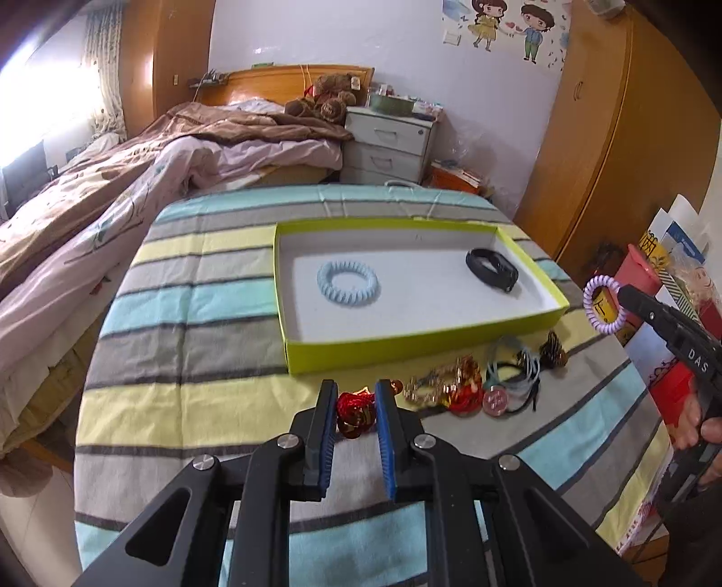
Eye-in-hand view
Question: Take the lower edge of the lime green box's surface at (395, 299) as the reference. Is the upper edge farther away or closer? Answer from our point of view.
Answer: Farther away

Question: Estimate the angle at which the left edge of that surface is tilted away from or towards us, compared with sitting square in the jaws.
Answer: 6 deg towards us

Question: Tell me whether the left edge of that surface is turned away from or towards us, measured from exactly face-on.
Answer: Towards us

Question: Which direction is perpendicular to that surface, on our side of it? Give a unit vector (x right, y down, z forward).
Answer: (0.13, -0.73, -0.67)

